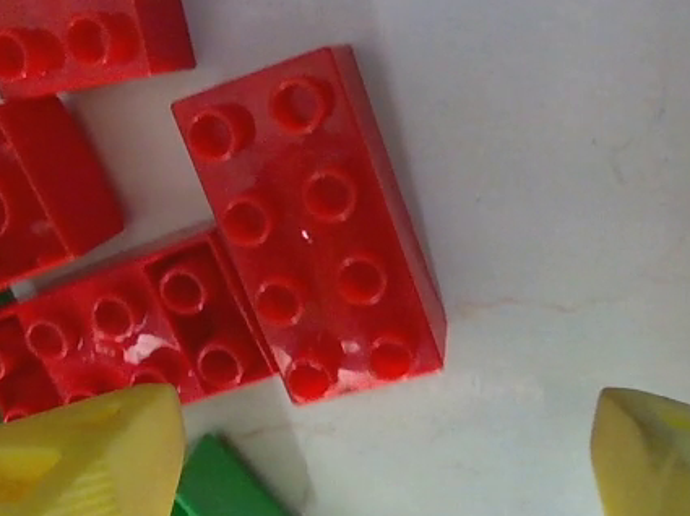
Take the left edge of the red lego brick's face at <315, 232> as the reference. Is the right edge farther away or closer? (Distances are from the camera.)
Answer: closer
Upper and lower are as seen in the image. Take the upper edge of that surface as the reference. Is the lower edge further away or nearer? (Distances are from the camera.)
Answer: further away
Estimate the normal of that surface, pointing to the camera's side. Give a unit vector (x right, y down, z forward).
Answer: [-0.16, 0.33, -0.93]
